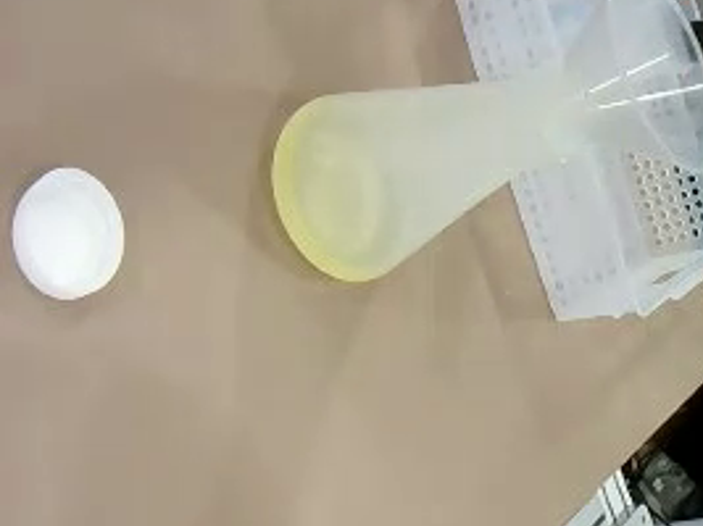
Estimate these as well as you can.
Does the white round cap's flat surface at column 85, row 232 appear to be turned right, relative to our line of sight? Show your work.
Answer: Normal (right, down, forward): (0.71, -0.19, -0.68)
Result: yes
